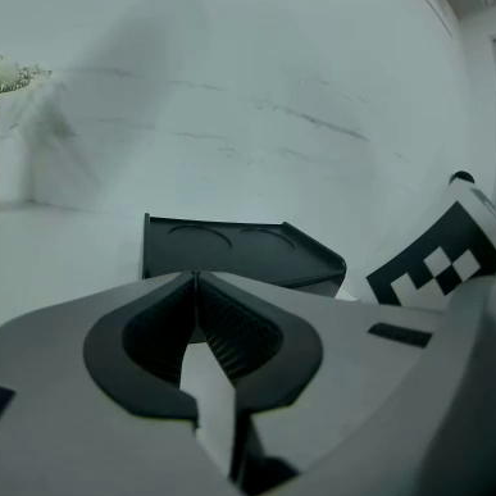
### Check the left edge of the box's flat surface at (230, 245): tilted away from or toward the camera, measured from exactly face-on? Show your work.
Normal (right, down, forward): [0.28, -0.81, -0.52]
Result: toward the camera

